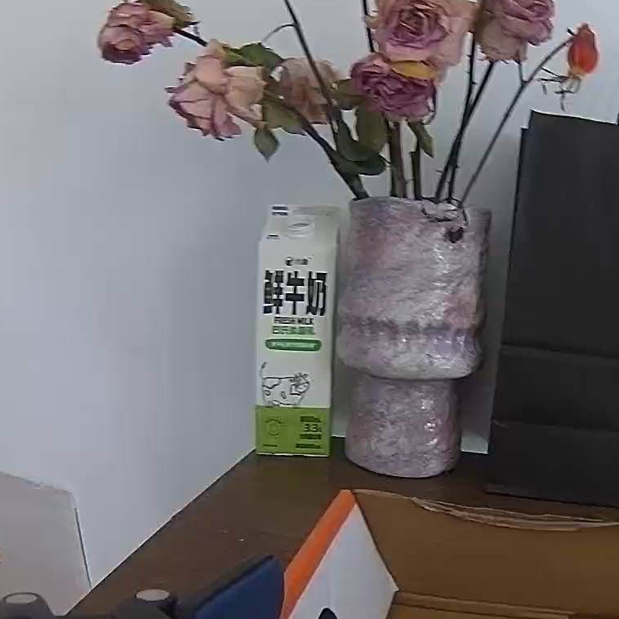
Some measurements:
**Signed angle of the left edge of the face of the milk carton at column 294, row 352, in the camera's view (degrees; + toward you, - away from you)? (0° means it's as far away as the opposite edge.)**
-7

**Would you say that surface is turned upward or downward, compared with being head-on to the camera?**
down

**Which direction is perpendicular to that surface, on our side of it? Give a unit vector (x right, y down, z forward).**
(-0.10, 0.10, -0.99)

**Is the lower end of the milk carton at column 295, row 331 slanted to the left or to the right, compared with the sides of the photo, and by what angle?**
2 degrees left

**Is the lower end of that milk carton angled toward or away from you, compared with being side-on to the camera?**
away

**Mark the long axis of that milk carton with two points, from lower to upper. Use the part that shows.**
column 295, row 456 and column 302, row 205

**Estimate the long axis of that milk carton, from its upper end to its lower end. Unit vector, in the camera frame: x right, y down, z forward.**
(-0.03, 0.99, 0.10)

